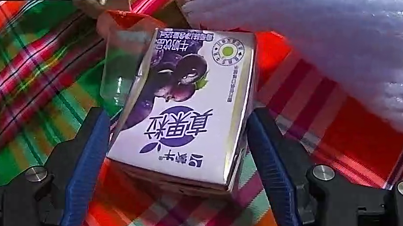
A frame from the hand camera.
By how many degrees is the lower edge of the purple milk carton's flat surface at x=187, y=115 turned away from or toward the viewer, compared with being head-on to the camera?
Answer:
Toward by 21 degrees.
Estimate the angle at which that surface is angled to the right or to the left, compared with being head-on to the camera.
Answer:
Left by 13 degrees.
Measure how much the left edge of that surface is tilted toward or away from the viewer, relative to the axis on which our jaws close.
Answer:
Away by 14 degrees.
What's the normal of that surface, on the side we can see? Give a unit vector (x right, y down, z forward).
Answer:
[-0.17, -0.36, -0.92]
